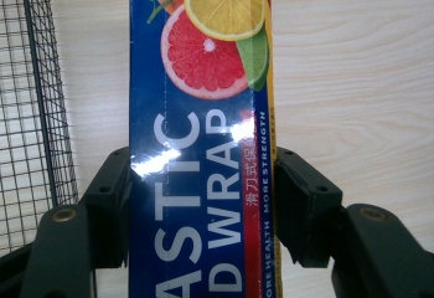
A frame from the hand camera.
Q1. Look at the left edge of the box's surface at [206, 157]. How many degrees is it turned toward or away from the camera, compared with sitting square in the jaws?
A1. 1 degree away

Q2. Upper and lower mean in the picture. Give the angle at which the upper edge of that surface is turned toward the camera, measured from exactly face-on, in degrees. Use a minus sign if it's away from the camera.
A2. -4

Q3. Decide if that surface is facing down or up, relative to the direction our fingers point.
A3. up

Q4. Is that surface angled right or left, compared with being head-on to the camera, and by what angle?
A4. 6 degrees right

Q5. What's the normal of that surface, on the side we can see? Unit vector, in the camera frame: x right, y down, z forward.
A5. x=0.14, y=-0.11, z=-0.99

